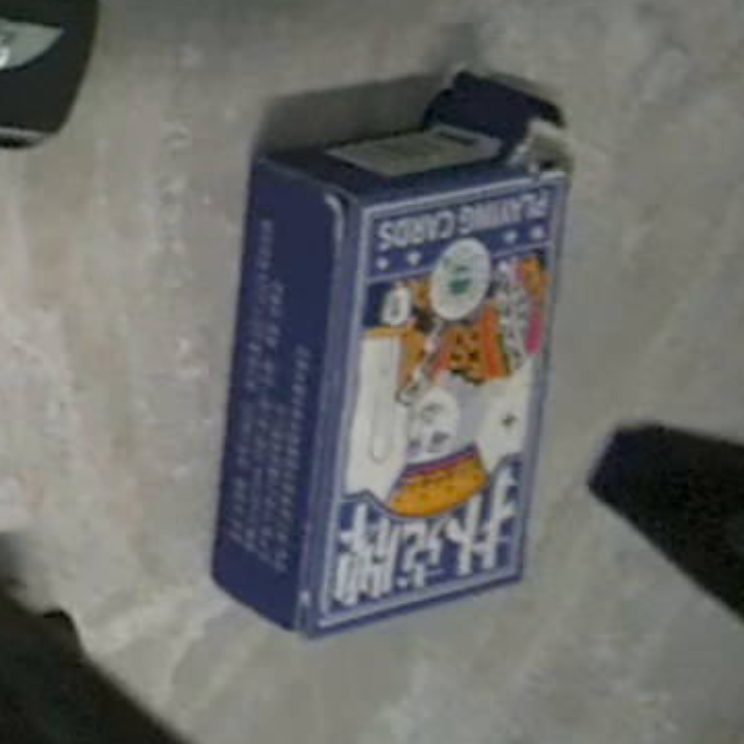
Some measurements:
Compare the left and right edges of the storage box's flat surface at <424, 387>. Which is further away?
right
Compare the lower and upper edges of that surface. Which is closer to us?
upper
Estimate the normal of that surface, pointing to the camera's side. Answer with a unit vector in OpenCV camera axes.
x=0.78, y=0.37, z=-0.50
